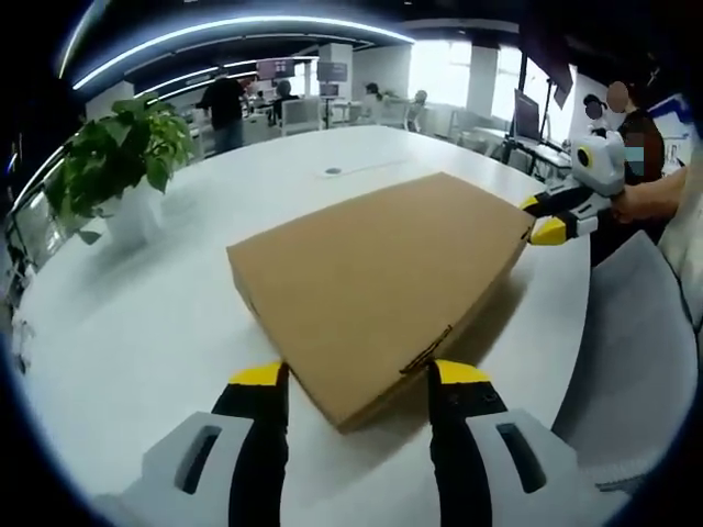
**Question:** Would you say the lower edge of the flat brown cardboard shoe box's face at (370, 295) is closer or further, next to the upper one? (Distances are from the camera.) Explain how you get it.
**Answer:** Normal (right, down, forward): [0.00, -0.73, -0.68]
Result: closer

